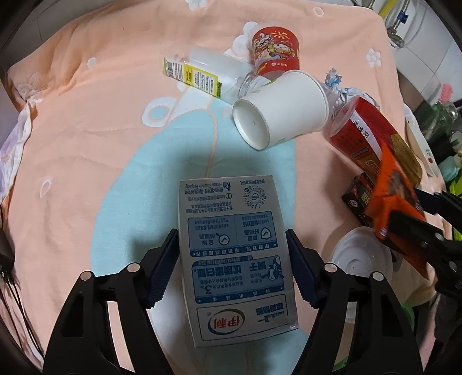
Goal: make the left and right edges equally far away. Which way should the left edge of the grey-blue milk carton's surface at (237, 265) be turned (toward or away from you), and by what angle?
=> Turn it away from me by 8°
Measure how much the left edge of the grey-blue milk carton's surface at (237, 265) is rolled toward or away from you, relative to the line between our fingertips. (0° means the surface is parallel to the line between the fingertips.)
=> Toward by 6°
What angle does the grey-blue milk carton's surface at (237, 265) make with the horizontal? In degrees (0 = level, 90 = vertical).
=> 1°
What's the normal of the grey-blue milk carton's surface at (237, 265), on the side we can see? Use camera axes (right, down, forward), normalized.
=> [0.11, -0.42, -0.90]
